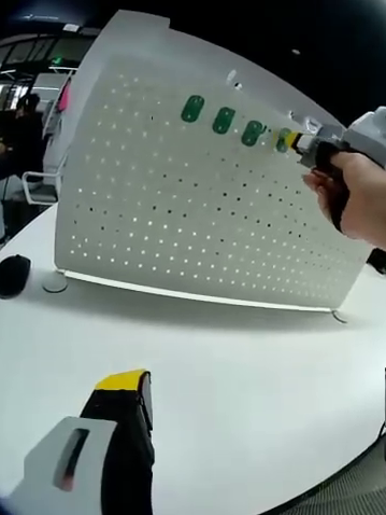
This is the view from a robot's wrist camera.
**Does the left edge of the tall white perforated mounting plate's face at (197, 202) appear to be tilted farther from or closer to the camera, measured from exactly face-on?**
closer

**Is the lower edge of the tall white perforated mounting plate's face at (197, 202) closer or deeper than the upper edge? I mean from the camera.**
deeper

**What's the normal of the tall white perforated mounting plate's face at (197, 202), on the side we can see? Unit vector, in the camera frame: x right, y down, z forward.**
x=0.15, y=0.44, z=-0.89

